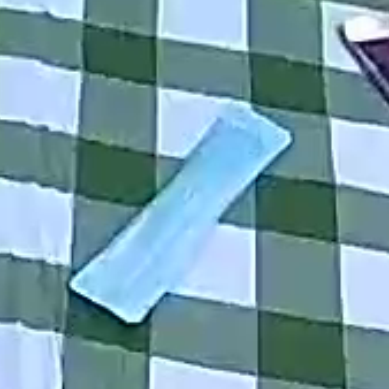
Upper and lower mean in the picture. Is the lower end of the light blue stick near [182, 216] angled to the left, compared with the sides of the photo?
Yes.
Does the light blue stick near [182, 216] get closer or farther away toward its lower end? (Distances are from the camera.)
Closer.
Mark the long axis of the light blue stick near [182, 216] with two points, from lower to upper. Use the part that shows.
[97, 319] and [265, 111]
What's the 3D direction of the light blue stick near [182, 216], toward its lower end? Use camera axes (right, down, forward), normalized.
(-0.44, 0.53, -0.73)
